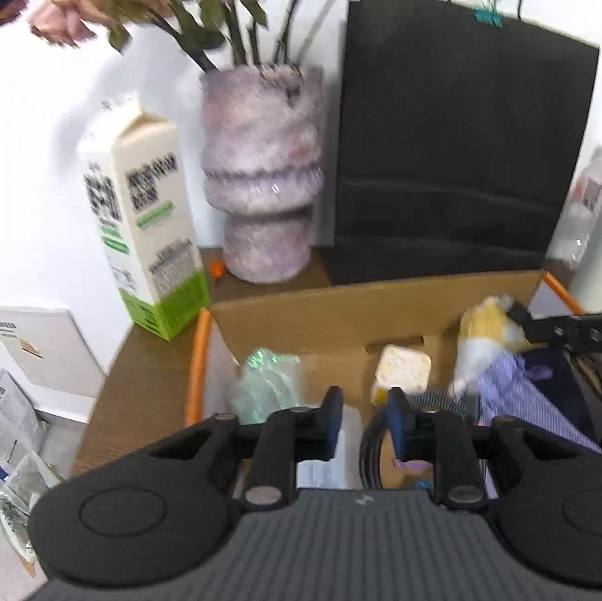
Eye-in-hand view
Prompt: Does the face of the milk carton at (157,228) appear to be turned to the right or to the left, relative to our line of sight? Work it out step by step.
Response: Normal (right, down, forward): (0.85, 0.30, -0.44)
Result: right

